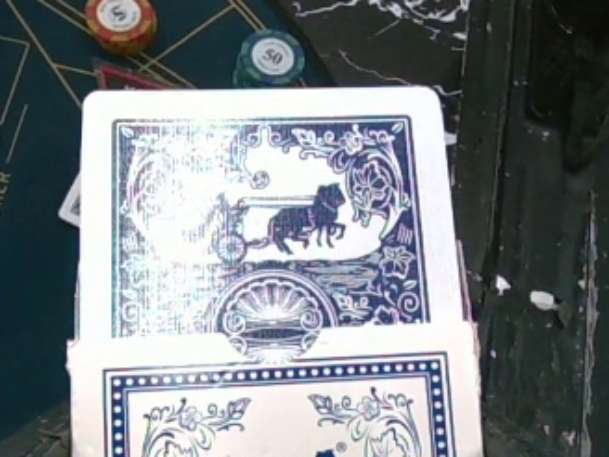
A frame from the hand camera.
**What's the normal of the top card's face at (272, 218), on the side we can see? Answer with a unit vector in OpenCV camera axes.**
[0.06, -0.38, -0.92]

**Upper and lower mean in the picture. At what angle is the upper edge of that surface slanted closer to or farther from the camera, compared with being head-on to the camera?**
23° farther from the camera

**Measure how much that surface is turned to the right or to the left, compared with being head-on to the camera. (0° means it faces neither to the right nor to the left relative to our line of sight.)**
1° to the right

